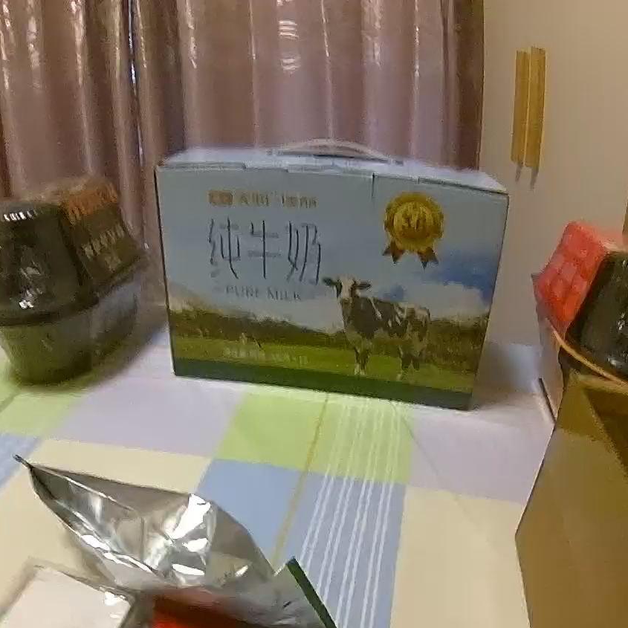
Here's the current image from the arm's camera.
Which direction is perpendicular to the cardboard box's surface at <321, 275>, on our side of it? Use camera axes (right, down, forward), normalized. x=-0.10, y=0.38, z=-0.92
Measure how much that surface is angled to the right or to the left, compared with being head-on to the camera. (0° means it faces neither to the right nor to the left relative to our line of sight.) 5 deg left
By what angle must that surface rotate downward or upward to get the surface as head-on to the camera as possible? turn it 19 deg up
